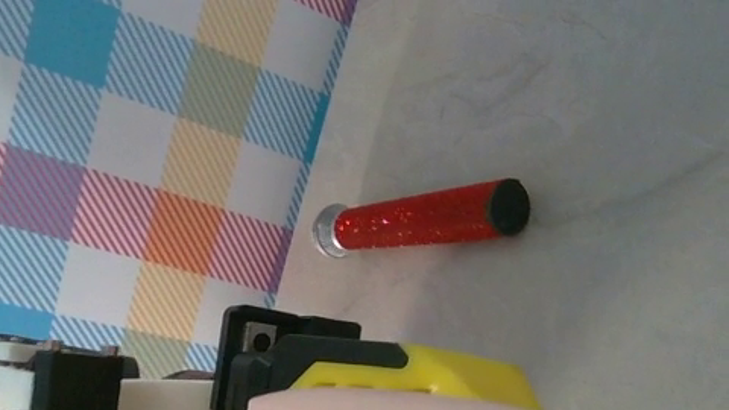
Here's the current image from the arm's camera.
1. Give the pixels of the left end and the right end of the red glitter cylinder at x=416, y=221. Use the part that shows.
x=314, y=235 and x=529, y=206
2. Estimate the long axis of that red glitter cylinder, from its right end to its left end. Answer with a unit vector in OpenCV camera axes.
[-0.60, 0.10, 0.80]
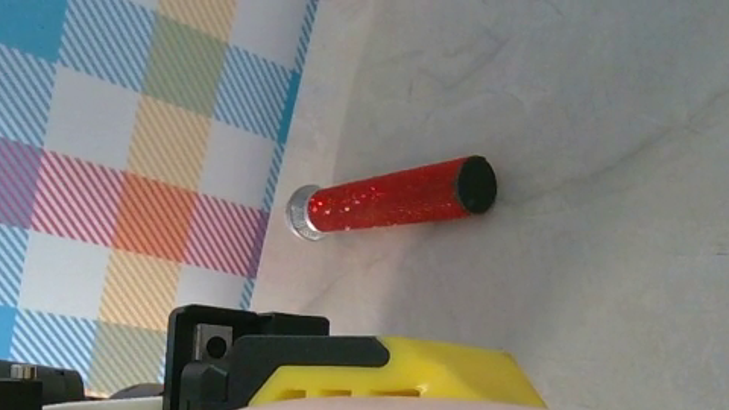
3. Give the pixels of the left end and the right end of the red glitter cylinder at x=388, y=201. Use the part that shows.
x=286, y=217 and x=496, y=184
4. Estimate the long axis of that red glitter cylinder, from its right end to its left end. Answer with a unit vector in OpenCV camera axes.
[-0.61, 0.09, 0.79]
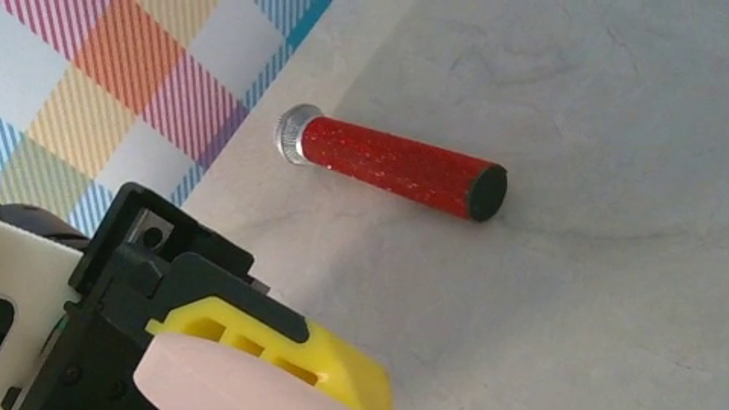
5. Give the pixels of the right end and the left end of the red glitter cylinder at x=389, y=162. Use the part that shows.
x=502, y=200 and x=278, y=125
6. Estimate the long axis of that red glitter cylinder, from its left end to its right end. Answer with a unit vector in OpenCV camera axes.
[0.66, 0.28, -0.70]
